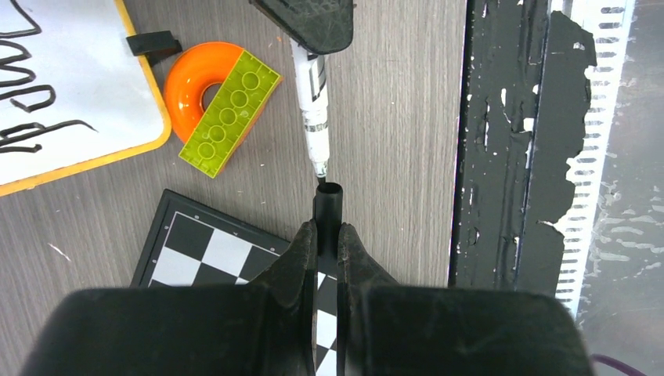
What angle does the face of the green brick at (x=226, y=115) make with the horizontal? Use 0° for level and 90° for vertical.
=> 1 deg
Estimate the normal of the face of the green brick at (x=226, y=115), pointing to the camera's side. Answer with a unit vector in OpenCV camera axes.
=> [0.03, 0.24, -0.97]
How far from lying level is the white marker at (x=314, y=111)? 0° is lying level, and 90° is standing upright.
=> 23 deg
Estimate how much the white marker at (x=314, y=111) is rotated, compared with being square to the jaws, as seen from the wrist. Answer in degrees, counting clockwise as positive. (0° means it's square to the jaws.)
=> -5
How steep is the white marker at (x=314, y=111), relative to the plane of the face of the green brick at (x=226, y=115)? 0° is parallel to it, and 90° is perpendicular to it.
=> 24 deg
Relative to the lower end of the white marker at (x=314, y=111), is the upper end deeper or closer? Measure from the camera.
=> closer
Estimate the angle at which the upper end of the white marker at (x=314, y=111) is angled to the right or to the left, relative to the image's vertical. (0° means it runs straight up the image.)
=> left by 7 deg
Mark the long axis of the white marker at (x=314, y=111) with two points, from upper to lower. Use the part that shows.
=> (x=304, y=37) and (x=323, y=180)
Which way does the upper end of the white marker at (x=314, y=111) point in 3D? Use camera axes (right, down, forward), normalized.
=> [-0.09, -0.78, -0.61]
